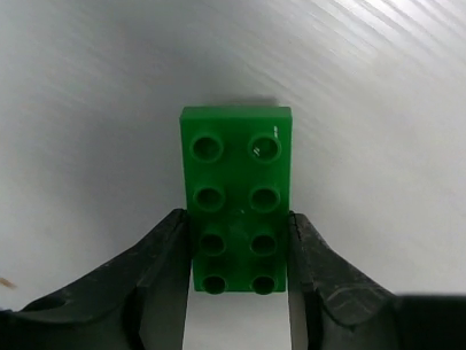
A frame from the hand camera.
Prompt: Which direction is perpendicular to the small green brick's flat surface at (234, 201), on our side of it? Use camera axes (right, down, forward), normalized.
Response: (-0.04, 0.44, -0.90)

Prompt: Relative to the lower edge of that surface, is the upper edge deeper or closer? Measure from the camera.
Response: Closer

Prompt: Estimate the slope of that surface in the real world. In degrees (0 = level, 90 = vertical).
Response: 3°

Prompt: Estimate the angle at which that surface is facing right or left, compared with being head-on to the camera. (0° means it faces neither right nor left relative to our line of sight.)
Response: Left by 2°

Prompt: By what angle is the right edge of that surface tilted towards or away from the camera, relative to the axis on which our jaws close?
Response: Away from the camera by 1°

